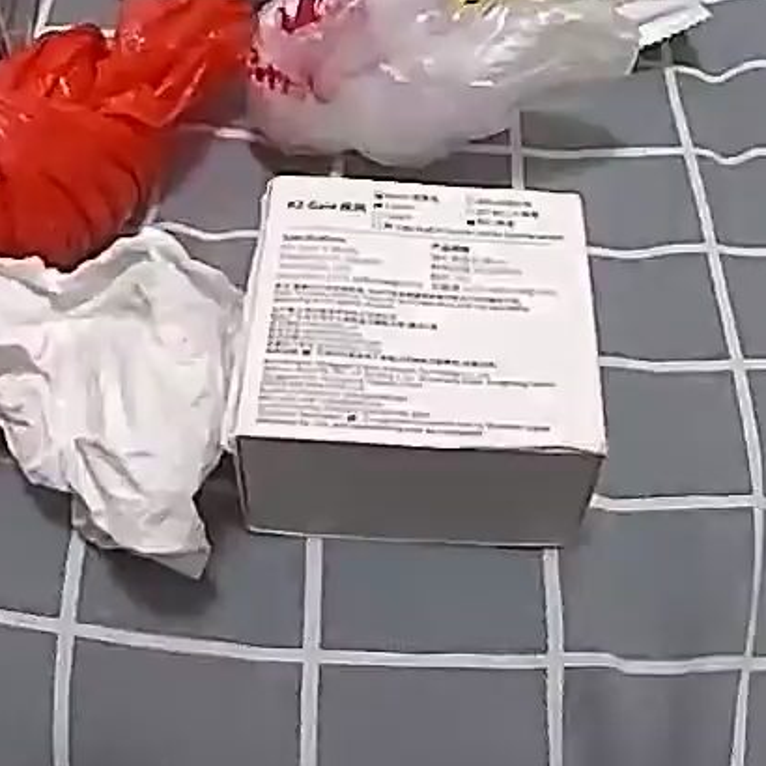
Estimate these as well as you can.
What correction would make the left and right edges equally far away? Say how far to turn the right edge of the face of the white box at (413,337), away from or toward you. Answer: Turn it toward me by 5 deg.
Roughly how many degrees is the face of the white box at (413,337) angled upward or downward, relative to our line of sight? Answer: Upward by 36 deg.
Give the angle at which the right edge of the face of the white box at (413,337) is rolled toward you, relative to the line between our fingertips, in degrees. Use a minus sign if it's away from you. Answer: -5
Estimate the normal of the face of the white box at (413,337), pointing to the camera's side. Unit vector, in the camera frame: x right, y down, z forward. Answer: [0.05, -0.56, -0.83]
